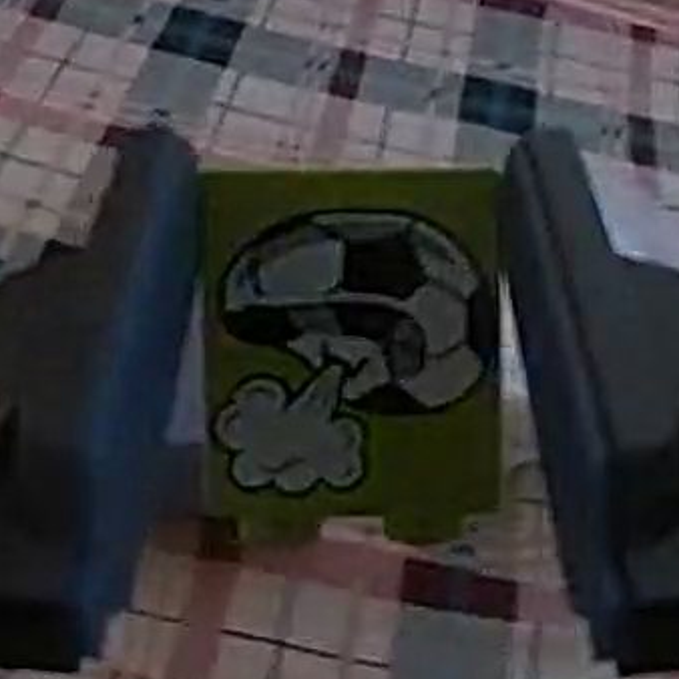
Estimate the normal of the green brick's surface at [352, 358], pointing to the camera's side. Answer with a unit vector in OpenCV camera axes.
(0.00, 0.44, -0.90)

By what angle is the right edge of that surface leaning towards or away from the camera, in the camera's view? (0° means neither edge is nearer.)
away from the camera by 1 degree

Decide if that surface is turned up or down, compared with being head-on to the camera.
down

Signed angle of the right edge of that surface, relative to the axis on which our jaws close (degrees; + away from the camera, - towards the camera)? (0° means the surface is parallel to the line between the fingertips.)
0

